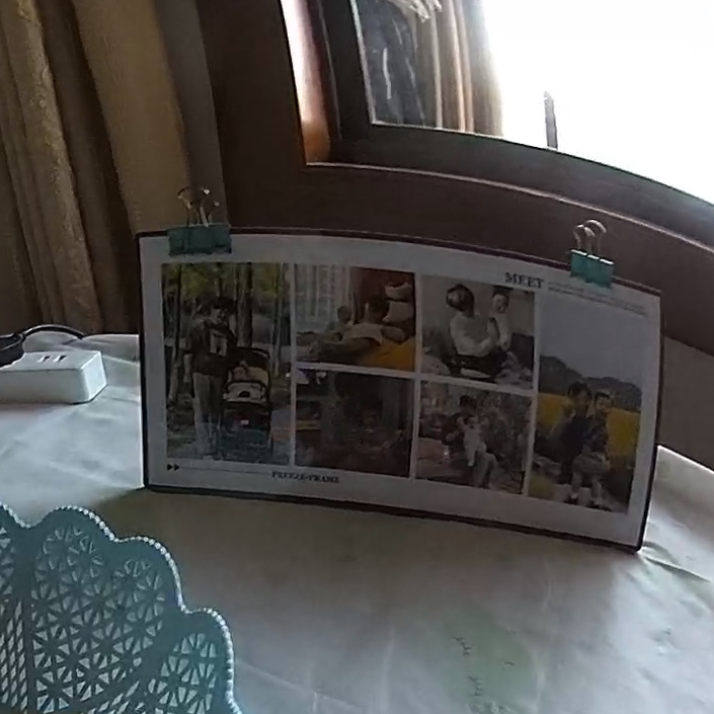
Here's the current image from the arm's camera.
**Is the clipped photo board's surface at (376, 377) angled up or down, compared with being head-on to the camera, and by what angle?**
down by 2°

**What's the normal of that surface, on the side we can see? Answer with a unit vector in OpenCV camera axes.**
x=0.04, y=0.00, z=-1.00

